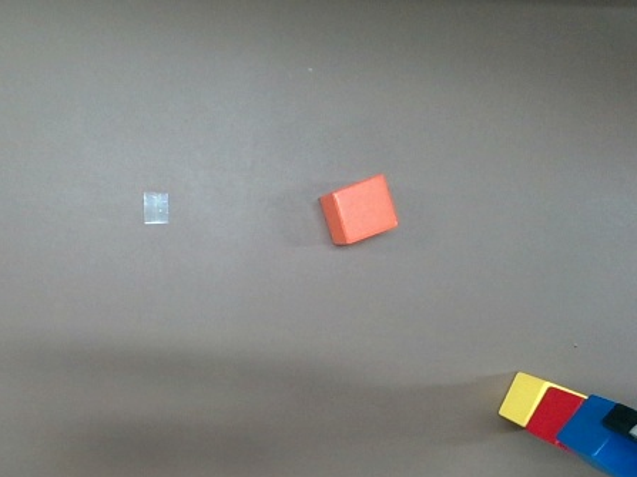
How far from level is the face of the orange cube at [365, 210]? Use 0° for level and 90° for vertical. 3 deg.
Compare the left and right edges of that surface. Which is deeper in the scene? Right.
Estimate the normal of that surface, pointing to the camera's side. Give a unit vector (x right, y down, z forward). (0.25, 0.06, -0.97)
